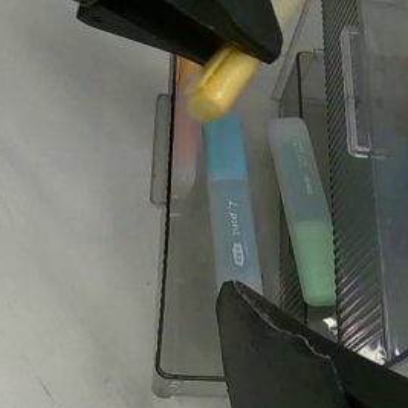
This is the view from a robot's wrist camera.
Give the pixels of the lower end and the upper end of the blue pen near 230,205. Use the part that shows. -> 240,294 and 221,116
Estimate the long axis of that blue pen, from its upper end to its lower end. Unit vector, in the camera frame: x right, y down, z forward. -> x=0.08, y=0.90, z=-0.42
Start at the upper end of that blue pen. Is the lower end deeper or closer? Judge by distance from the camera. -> closer
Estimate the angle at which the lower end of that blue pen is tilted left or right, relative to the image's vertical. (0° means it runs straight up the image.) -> right by 6°
